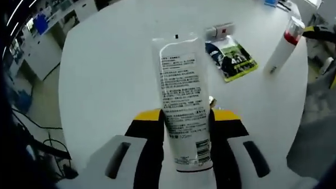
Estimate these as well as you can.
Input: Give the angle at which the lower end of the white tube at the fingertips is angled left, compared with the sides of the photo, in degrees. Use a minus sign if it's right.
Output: -6
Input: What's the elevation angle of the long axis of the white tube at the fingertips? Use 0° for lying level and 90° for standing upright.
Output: 38°.
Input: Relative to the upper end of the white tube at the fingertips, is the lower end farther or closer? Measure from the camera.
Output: Farther.
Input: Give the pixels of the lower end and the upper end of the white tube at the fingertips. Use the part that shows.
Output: [192, 172] and [177, 31]
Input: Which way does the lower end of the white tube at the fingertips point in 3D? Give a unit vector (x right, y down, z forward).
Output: (0.11, 0.97, 0.22)
